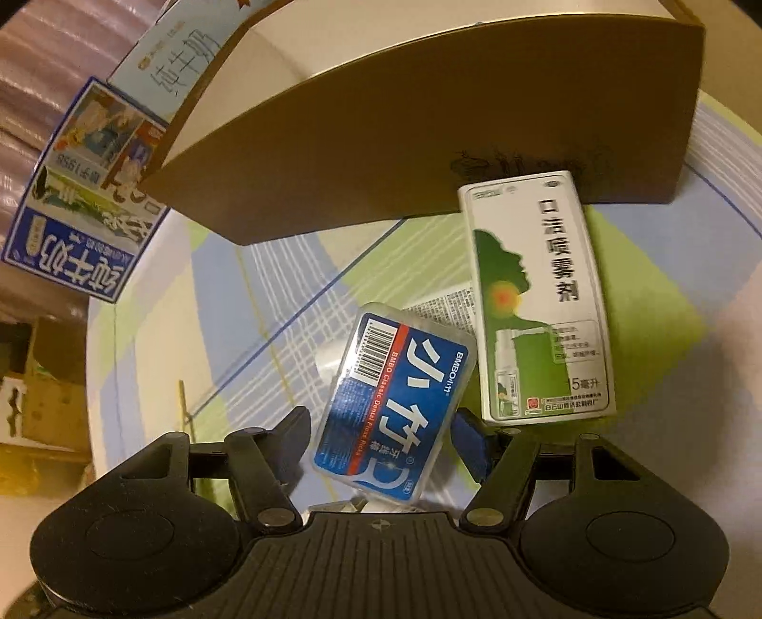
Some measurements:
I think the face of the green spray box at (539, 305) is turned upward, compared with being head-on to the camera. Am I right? yes
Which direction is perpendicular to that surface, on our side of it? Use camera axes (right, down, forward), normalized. x=-0.38, y=-0.27, z=-0.89
